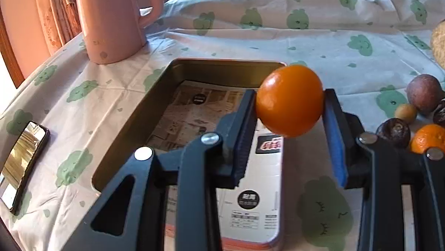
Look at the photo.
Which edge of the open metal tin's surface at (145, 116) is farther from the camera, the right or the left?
The right edge
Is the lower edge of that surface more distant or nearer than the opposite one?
More distant
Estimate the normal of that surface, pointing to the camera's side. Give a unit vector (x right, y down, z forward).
(0.96, 0.14, -0.25)
